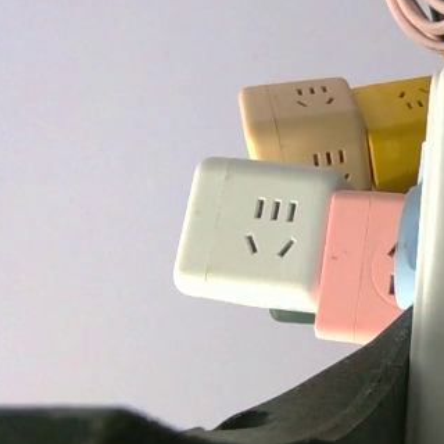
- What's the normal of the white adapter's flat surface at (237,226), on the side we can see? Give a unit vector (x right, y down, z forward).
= [-0.45, -0.20, -0.87]
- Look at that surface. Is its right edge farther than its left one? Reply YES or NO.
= NO
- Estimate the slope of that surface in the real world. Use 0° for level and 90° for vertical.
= 81°
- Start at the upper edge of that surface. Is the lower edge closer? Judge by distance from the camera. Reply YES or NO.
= YES
